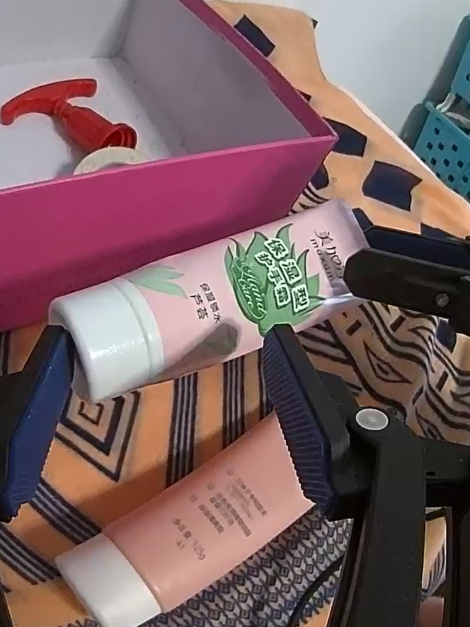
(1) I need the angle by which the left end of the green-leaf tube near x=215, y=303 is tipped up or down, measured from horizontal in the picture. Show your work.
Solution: Ends: left x=61, y=357; right x=366, y=240
Result: Down by 21 deg
